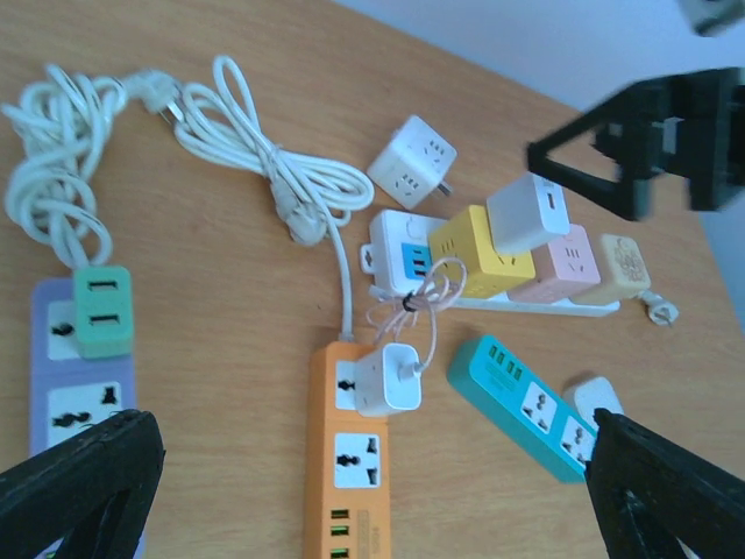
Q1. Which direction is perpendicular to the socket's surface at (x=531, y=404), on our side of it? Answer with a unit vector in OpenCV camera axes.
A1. (0.47, -0.36, -0.81)

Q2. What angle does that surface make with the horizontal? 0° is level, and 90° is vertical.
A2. 0 degrees

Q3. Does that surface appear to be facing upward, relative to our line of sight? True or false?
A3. true

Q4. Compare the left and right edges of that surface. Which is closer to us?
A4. the left edge

